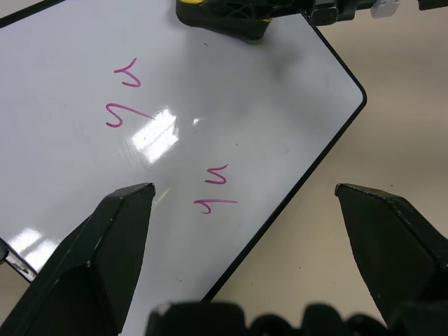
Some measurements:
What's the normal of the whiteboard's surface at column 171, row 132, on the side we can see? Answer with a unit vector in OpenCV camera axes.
x=0.34, y=-0.24, z=-0.91
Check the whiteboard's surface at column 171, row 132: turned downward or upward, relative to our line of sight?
upward
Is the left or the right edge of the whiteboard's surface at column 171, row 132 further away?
the right edge
